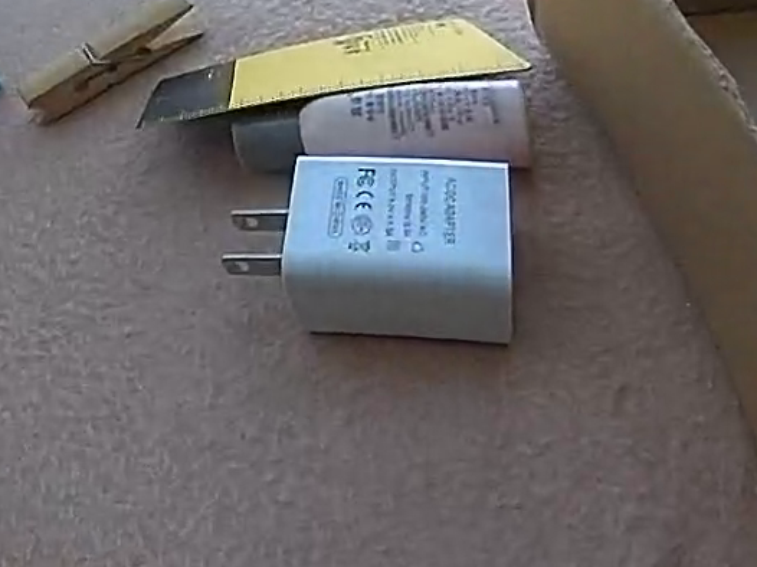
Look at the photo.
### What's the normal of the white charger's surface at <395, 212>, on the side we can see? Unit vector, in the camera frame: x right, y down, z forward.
x=-0.11, y=-0.60, z=-0.80

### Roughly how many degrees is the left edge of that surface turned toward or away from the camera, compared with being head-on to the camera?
8 degrees away from the camera

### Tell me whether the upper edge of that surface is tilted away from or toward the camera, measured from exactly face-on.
away from the camera

